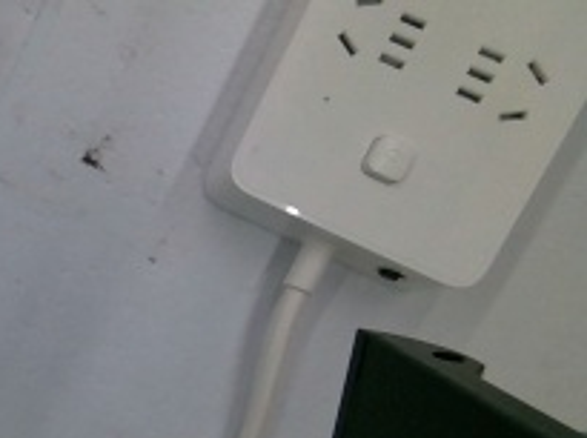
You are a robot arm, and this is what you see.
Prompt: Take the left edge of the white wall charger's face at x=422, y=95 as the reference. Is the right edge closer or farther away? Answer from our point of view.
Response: farther away

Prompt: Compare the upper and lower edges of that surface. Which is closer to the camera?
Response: the lower edge

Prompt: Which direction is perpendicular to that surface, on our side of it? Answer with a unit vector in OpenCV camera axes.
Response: (0.37, -0.10, -0.93)

